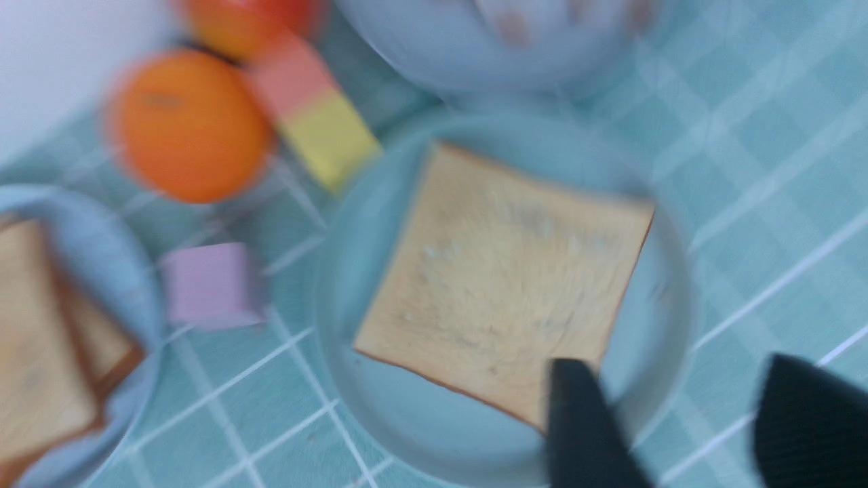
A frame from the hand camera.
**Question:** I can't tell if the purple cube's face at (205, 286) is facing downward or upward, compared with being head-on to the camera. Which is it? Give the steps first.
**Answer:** Normal (right, down, forward): x=-0.05, y=-0.19, z=-0.98
Result: Up

